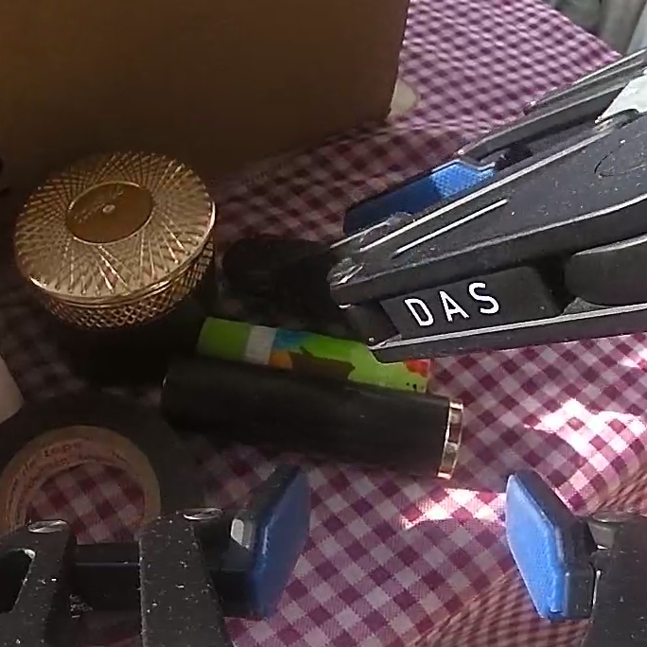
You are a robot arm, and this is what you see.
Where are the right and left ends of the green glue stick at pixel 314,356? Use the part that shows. 429,380 and 199,330
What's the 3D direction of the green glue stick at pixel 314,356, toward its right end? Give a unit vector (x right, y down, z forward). x=0.97, y=0.21, z=-0.12
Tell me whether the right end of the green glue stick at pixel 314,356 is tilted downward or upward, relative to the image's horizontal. downward
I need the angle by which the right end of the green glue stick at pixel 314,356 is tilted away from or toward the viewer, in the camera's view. 7 degrees toward the viewer
